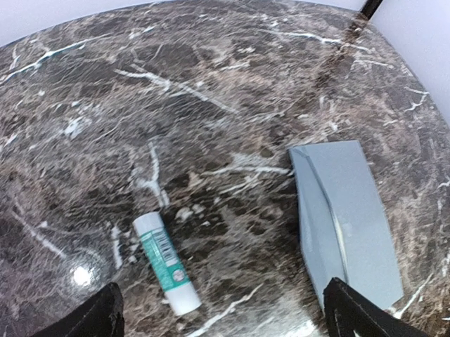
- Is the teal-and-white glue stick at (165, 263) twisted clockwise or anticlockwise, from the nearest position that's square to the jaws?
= anticlockwise
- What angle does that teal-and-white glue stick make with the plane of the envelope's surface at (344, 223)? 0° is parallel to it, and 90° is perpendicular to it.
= 2 deg
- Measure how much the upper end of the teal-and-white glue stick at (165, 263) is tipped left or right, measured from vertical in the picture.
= left by 25 deg
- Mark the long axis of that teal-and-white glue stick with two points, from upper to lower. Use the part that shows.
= (143, 214) and (190, 311)
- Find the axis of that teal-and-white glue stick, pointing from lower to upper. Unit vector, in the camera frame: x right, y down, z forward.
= x=-0.45, y=-0.86, z=0.25
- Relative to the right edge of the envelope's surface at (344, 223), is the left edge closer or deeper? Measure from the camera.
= closer
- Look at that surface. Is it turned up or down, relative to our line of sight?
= up
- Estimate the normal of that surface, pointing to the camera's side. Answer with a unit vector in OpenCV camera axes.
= x=0.18, y=-0.39, z=-0.90
